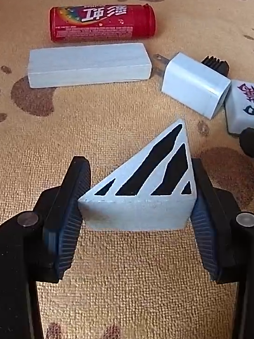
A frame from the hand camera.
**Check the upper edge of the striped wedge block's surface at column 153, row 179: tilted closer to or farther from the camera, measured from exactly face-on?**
farther

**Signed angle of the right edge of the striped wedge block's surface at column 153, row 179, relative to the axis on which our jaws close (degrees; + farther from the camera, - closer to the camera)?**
0

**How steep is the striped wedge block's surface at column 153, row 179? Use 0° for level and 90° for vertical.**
5°

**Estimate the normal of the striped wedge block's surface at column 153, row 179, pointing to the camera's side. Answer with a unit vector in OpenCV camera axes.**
x=0.00, y=-0.50, z=-0.87

